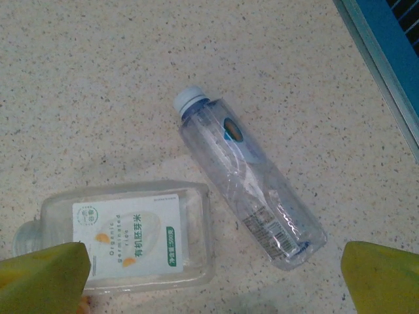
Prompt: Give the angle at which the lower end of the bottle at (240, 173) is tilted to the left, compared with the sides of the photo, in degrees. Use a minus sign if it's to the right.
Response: -35

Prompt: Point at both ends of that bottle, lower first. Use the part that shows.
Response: (303, 262) and (182, 91)

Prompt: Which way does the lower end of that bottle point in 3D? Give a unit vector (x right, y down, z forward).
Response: x=0.55, y=0.80, z=-0.21

